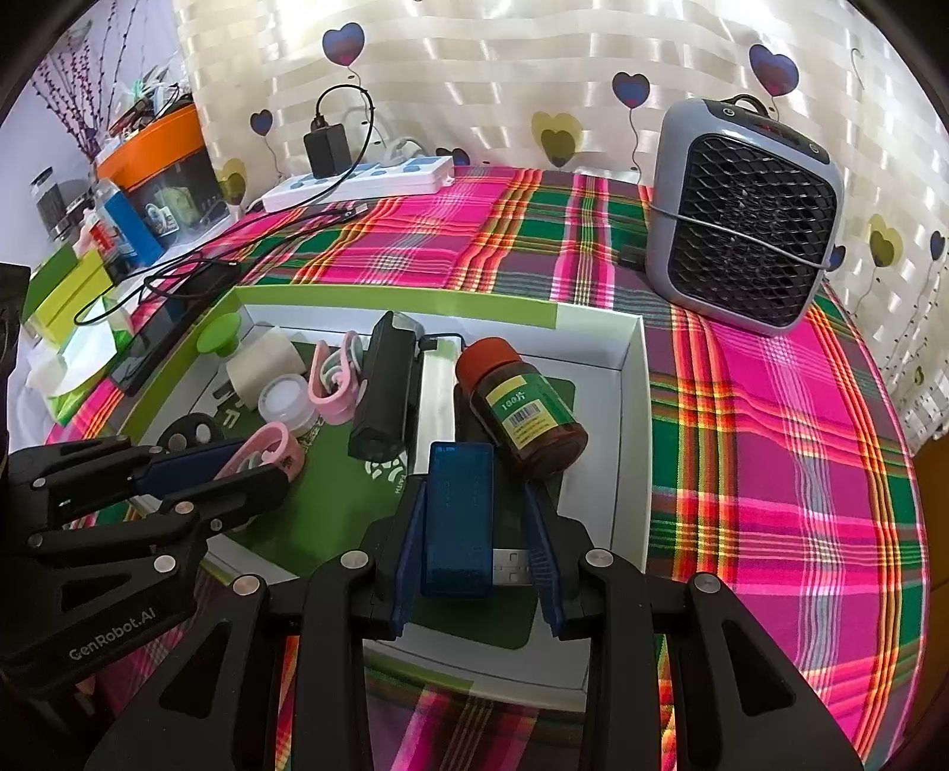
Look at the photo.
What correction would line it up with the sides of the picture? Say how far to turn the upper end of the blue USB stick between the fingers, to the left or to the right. turn it left by 3°
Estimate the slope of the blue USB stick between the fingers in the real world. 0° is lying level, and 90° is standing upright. 8°
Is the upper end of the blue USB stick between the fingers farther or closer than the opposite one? farther
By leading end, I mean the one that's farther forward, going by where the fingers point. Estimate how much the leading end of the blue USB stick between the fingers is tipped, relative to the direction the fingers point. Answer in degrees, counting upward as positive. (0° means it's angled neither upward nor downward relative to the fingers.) 45
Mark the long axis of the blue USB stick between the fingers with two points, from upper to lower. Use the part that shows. (x=462, y=442) and (x=455, y=599)
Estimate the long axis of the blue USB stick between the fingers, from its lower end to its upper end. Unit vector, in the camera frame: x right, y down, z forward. (0.03, -0.85, 0.53)
